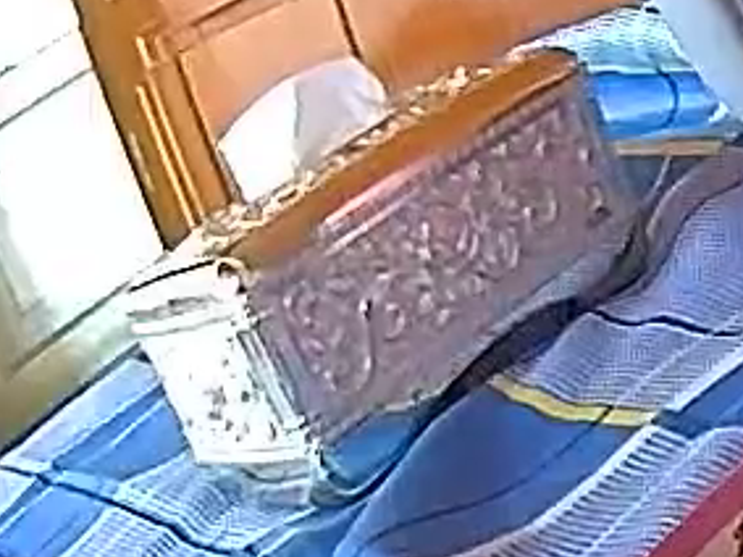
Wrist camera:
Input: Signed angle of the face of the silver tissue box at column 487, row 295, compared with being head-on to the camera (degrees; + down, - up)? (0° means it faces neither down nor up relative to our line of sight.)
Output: -3
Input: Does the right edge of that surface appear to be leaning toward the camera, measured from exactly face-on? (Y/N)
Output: N
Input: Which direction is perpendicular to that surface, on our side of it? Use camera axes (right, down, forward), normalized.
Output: x=0.45, y=-0.06, z=-0.89
